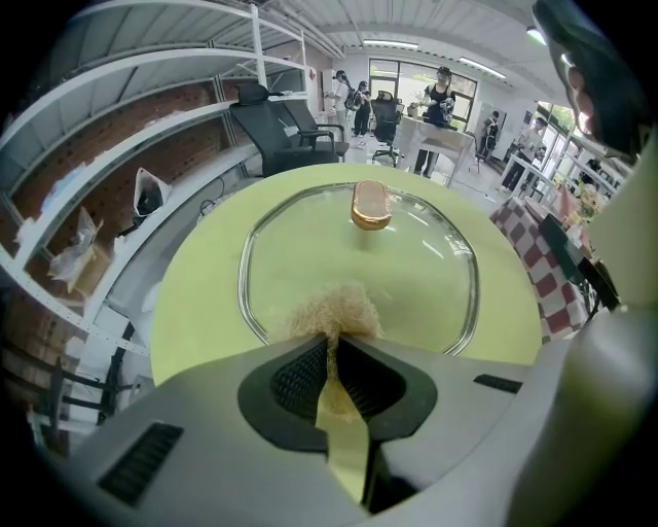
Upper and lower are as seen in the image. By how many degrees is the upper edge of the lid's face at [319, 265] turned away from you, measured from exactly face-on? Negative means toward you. 35
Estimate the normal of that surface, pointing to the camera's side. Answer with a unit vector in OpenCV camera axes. [-0.04, -0.57, -0.82]
